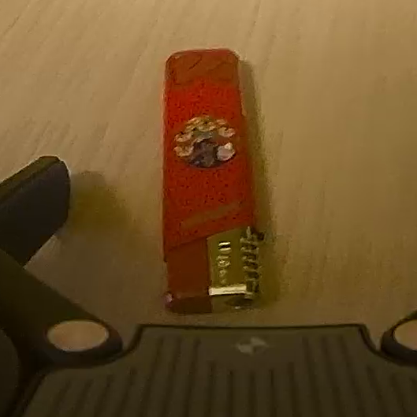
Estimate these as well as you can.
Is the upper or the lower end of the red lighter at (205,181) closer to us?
the lower end
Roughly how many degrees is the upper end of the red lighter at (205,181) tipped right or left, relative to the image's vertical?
left by 4 deg
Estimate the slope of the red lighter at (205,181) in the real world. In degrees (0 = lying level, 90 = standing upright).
1 deg
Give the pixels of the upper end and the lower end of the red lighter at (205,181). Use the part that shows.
(197,49) and (216,312)
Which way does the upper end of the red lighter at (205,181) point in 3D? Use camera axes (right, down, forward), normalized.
(-0.06, -0.86, 0.51)
